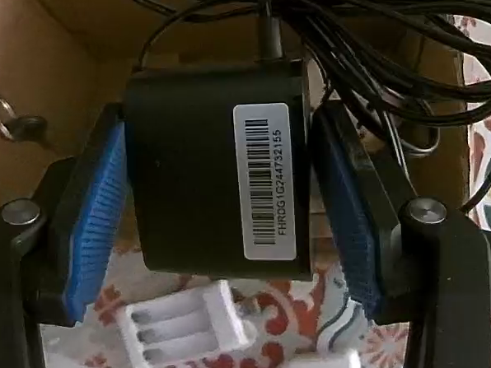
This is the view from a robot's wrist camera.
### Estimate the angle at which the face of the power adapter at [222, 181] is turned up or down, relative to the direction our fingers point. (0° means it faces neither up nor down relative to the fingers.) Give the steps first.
Normal (right, down, forward): x=-0.14, y=0.41, z=-0.90
Fingers: x=-0.05, y=-0.61, z=0.79
Result: 13 degrees up

